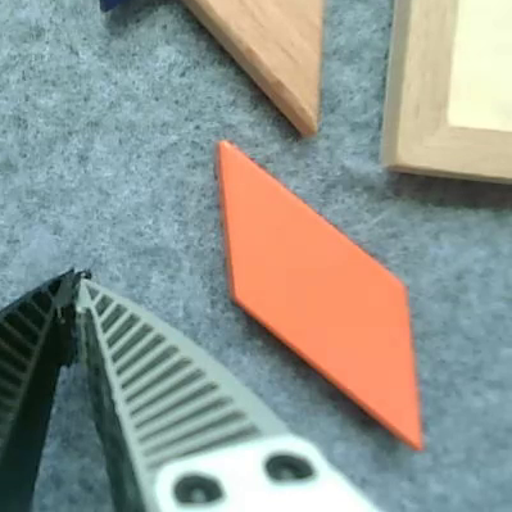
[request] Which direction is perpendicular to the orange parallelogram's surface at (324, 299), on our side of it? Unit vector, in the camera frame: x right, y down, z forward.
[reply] x=0.22, y=0.02, z=-0.98
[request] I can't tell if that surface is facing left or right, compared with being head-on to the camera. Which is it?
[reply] Right
